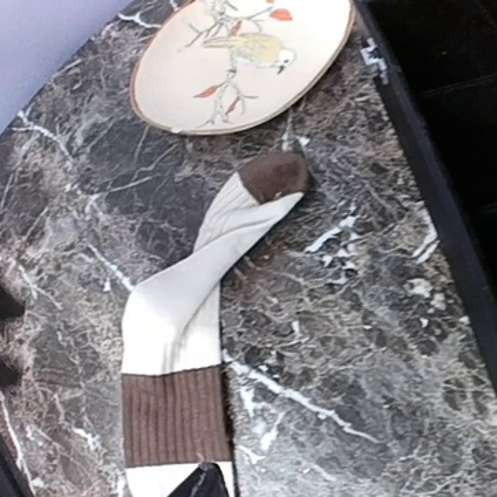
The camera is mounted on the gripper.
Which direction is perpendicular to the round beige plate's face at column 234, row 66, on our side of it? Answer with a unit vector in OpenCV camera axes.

[-0.37, -0.38, -0.85]

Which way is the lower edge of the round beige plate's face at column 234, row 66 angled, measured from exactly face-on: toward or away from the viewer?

toward

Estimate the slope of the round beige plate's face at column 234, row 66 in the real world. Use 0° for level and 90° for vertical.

1 degree

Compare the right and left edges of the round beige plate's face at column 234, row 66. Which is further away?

left

